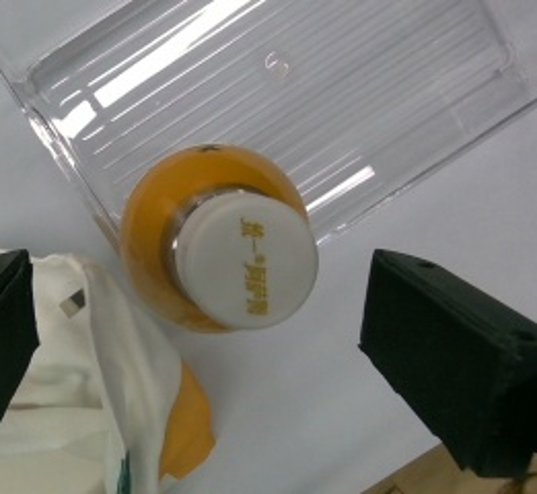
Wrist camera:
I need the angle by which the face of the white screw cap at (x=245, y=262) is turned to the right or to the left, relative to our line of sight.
right by 12 degrees
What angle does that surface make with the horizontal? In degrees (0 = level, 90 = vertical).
4 degrees
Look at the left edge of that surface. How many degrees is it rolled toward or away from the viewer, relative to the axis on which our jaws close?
toward by 1 degree
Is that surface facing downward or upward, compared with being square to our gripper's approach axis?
up
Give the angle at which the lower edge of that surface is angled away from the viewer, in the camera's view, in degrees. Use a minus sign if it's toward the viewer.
7
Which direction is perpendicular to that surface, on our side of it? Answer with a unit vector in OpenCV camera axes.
x=0.26, y=0.09, z=-0.96
